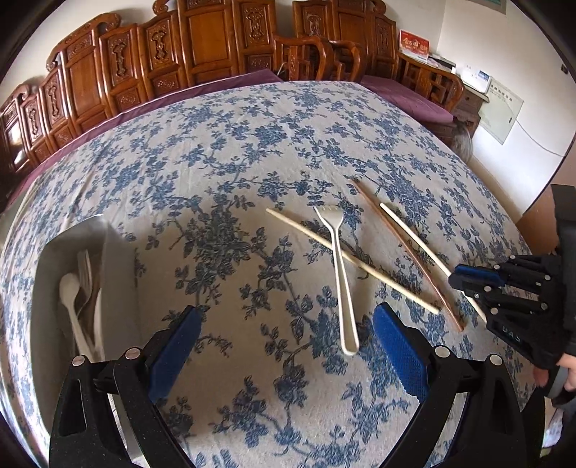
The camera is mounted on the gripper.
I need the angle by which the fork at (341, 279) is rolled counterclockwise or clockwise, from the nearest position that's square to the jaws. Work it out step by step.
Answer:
Ends: upper (329, 203); lower (350, 355)
Axis, lower to upper (right, down, forward): (-0.08, -0.91, 0.41)
Fingers: (-0.01, -0.22, 0.98)
Result: Counterclockwise by 6°.
